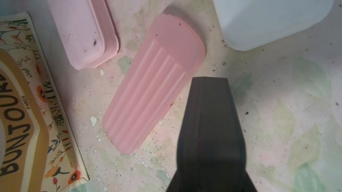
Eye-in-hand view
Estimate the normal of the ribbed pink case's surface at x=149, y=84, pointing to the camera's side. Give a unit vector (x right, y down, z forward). (-0.55, 0.28, -0.79)
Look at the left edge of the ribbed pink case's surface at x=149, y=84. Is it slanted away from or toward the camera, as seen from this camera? away
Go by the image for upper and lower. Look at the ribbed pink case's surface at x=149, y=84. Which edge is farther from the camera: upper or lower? lower
